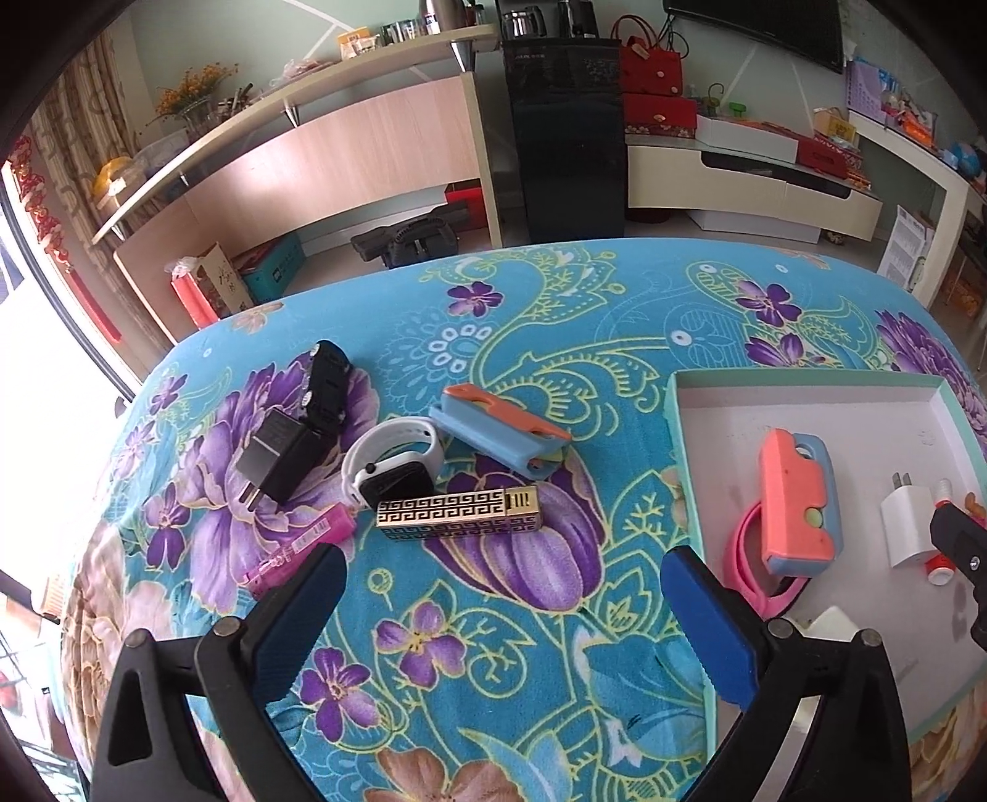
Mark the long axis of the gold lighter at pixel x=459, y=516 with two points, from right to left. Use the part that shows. x=541, y=508 and x=376, y=521
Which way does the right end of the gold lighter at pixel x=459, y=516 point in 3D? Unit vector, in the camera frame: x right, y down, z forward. [0.99, -0.11, -0.08]
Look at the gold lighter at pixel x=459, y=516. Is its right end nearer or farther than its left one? Nearer.
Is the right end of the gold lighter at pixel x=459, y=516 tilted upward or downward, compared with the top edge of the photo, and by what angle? Up by 4°.
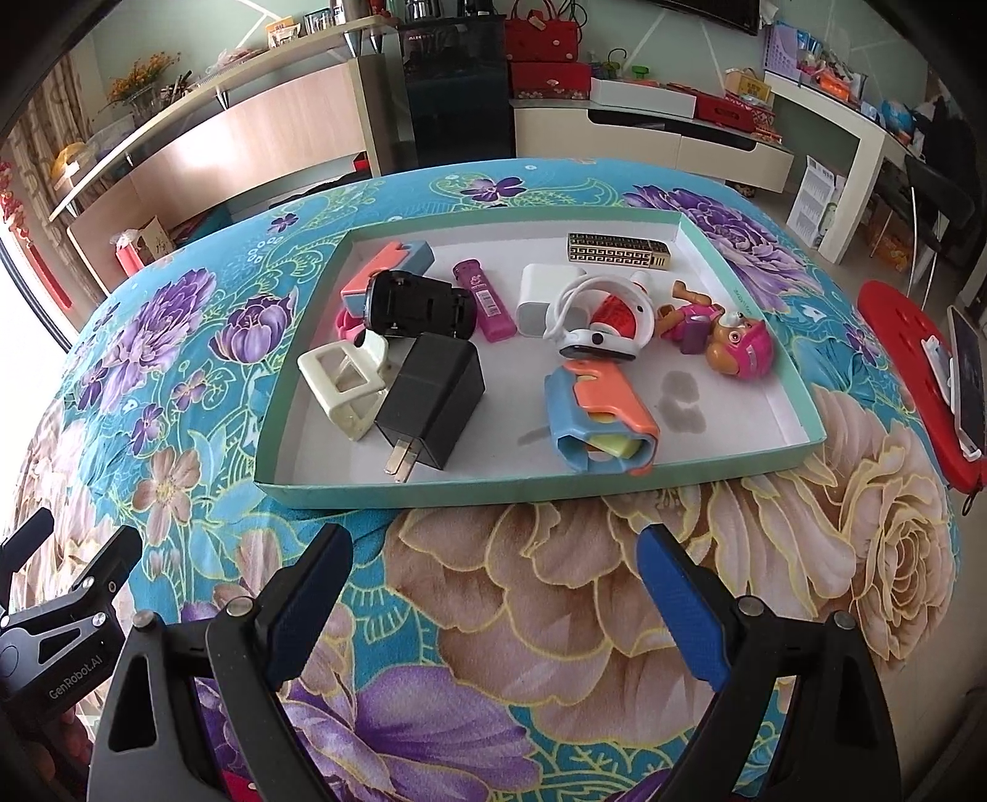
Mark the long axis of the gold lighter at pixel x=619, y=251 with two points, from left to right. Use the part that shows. x=567, y=247 and x=670, y=257
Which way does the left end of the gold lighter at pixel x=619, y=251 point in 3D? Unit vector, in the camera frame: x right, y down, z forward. [-0.99, -0.05, 0.13]
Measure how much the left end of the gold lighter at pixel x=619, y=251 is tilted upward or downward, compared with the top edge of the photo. Up by 6°.
